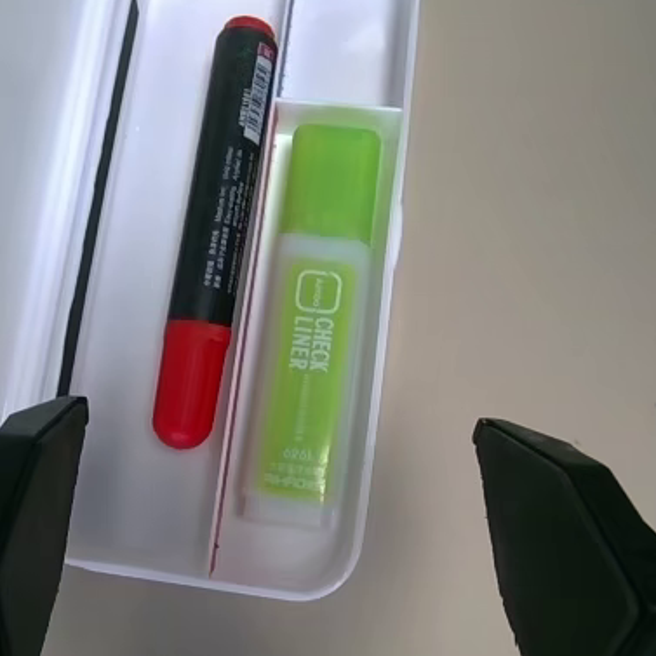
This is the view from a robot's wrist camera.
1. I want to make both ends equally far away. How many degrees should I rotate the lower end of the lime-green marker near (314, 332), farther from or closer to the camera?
Turn it 17° farther from the camera.
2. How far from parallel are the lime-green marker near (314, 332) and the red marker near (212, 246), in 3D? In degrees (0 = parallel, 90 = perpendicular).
0°.
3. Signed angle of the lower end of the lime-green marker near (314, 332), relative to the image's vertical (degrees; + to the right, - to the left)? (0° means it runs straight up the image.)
-8
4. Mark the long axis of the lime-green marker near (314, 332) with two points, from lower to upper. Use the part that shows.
(287, 524) and (342, 127)
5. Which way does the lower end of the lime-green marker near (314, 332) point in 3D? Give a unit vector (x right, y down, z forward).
x=-0.12, y=0.95, z=-0.28
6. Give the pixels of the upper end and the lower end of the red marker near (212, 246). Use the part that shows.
(250, 17) and (178, 448)
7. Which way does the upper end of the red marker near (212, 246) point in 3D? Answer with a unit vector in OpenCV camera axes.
x=0.12, y=-0.95, z=0.28
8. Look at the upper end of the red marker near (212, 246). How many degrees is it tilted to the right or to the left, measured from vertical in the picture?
10° right.
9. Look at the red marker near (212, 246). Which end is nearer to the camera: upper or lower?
Lower.
